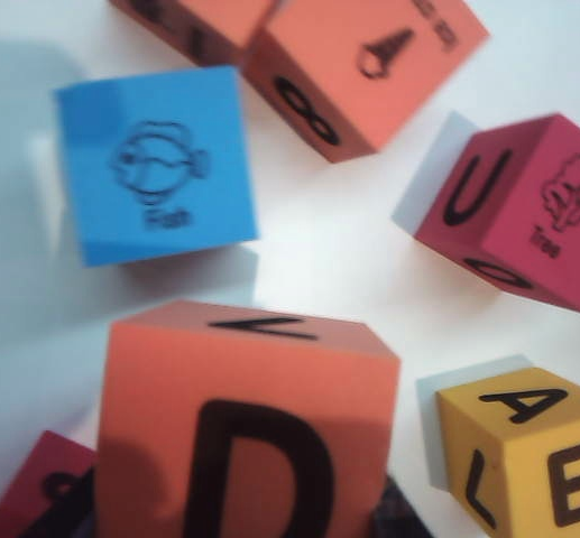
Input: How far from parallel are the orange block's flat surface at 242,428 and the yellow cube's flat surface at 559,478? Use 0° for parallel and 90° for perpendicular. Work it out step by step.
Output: Normal (right, down, forward): [0.03, 0.04, -1.00]
Other normal: [0.21, 0.13, -0.97]
Result: 11°.
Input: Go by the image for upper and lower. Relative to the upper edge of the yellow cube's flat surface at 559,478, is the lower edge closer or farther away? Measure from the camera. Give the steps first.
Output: Normal (right, down, forward): [0.21, 0.13, -0.97]
Result: Farther away.
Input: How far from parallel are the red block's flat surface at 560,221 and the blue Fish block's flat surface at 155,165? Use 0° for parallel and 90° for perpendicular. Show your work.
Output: Normal (right, down, forward): [0.19, 0.13, -0.97]
Other normal: [0.19, 0.13, -0.97]
Result: 0°.
